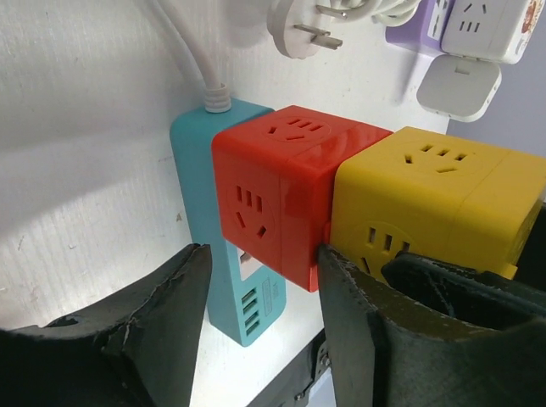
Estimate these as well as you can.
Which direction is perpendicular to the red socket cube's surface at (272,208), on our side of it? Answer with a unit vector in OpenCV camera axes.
(-0.65, 0.39, -0.65)
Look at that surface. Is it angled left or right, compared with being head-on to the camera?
left
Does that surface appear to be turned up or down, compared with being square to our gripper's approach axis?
up
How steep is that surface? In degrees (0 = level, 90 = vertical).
89 degrees
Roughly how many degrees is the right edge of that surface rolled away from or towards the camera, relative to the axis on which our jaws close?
towards the camera by 41 degrees
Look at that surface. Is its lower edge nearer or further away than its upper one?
further away
